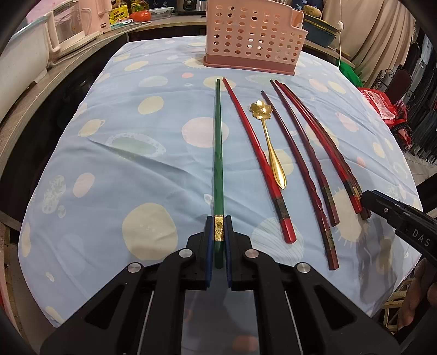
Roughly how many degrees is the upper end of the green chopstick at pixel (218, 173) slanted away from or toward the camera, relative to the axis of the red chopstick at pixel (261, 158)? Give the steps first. Ends: upper (217, 79); lower (219, 268)
Axis, lower to upper (right, down, forward): [-0.01, -0.86, 0.51]
Other ends: upper (222, 78); lower (291, 243)
Other axis, lower to upper: [-0.21, -0.86, 0.46]
Result: 4 degrees away from the camera.
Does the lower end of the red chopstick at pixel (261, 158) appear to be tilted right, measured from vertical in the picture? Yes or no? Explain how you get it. Ends: lower (291, 243); upper (222, 78)
Result: Yes.
